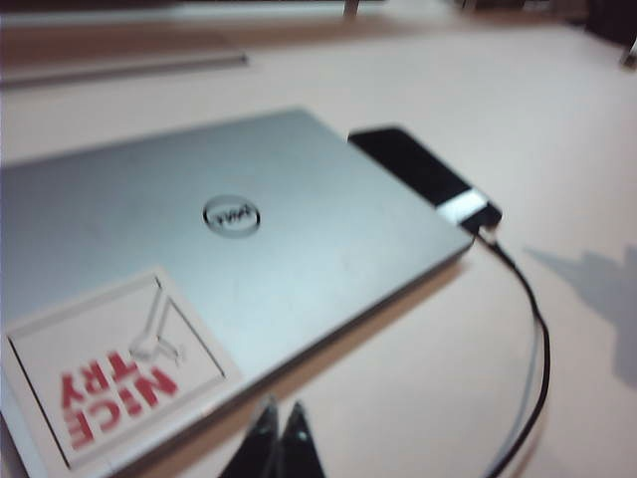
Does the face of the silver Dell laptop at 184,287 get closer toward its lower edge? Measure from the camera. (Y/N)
Y
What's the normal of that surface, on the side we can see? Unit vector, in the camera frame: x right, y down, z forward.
[0.22, -0.72, -0.66]
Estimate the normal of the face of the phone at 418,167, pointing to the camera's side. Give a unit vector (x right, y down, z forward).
[0.21, -0.72, -0.66]
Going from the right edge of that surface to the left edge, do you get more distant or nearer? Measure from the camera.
Nearer
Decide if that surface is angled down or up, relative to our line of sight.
Up
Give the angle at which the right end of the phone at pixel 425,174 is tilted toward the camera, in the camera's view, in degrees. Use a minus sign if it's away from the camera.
25
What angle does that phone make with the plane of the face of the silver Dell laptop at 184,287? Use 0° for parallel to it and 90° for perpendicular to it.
1°
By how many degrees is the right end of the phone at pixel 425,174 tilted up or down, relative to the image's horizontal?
38° down
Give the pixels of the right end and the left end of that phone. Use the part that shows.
493,228 and 359,121
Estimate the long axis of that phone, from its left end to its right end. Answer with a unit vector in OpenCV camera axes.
[0.61, 0.64, -0.48]
